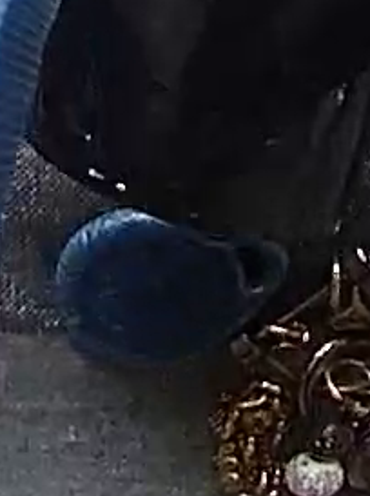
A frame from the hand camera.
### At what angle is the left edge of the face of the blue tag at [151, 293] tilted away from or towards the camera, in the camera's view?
4° away from the camera

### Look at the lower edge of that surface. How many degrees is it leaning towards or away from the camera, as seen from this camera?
23° away from the camera

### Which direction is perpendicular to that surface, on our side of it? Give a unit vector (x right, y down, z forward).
x=-0.03, y=0.35, z=-0.94

